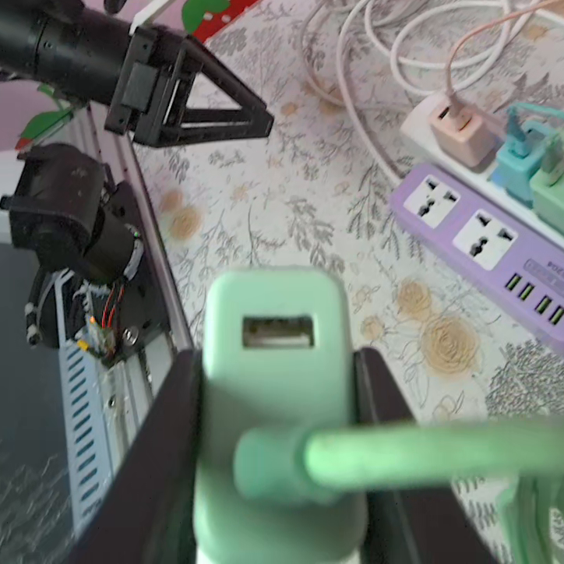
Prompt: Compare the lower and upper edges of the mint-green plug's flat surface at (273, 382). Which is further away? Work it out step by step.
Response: Normal (right, down, forward): x=0.03, y=-0.29, z=-0.96
Result: Upper

